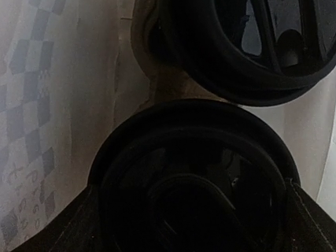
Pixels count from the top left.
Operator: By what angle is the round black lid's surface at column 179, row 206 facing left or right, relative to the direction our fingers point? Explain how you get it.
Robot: Normal (right, down, forward): (-0.09, 0.14, -0.99)
Fingers: (0.07, -0.63, 0.78)
Result: 0°
